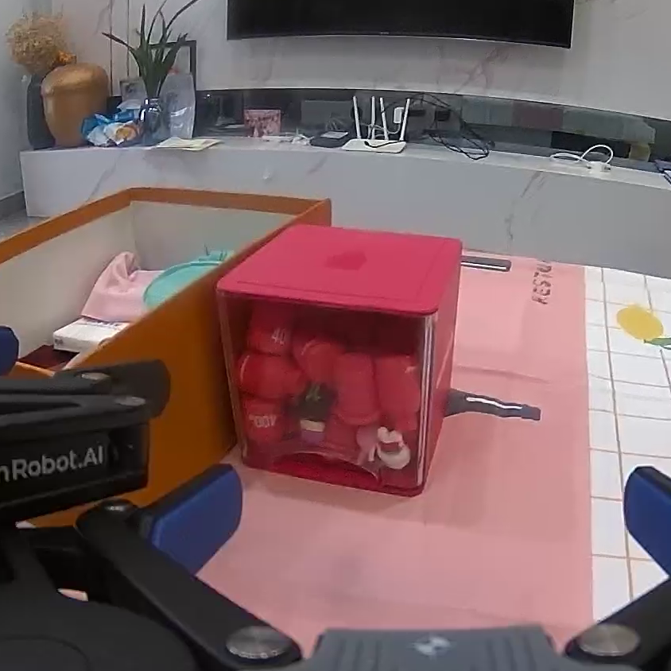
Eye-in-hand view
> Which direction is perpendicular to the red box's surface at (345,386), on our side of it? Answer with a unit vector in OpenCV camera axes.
(-0.30, 0.35, -0.89)
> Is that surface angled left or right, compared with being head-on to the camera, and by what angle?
Left by 18°.
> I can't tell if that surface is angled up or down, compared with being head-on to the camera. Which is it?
Down.
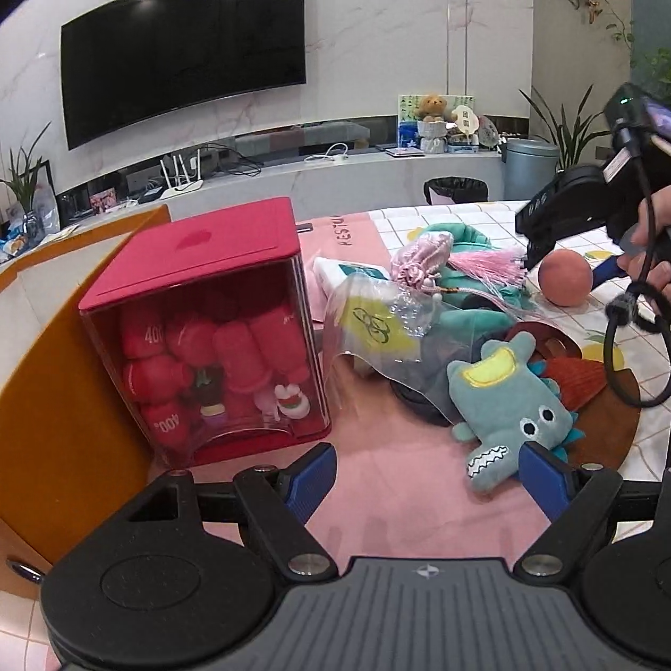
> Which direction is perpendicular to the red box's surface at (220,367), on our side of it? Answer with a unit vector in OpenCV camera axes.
(0.20, 0.48, -0.85)
